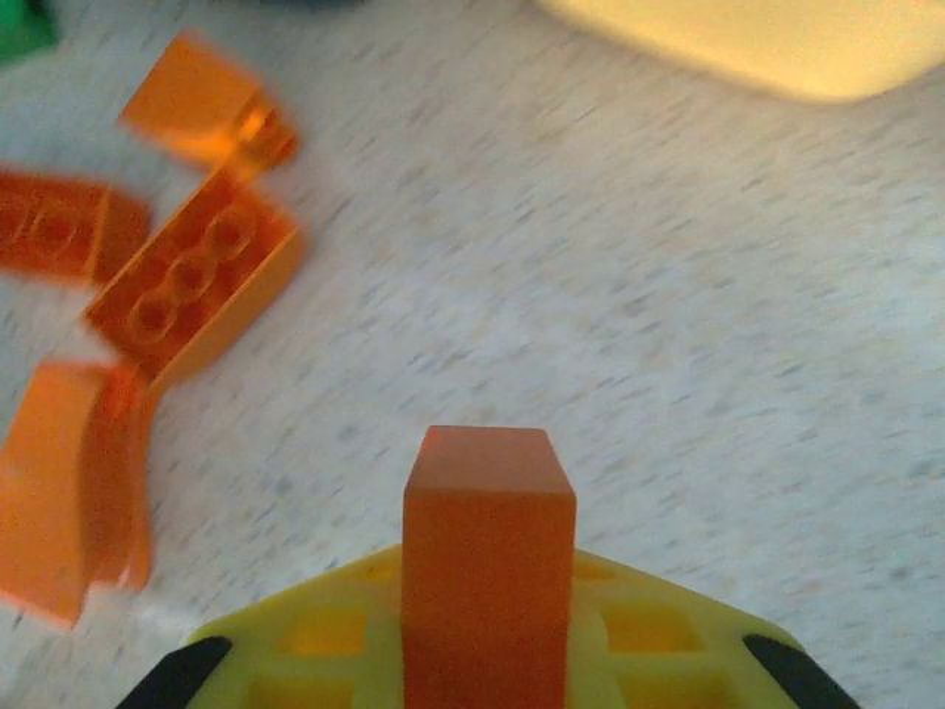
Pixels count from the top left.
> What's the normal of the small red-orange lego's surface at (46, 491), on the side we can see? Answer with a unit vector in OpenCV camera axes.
x=-0.04, y=-0.07, z=-1.00
